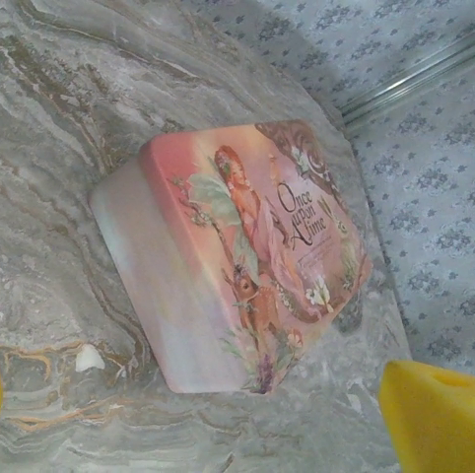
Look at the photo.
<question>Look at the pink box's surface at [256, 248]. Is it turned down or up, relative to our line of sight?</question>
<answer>Up.</answer>
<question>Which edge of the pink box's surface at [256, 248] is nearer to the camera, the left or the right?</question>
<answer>The left edge.</answer>
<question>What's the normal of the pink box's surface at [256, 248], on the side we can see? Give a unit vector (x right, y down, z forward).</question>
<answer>(0.76, -0.30, -0.58)</answer>
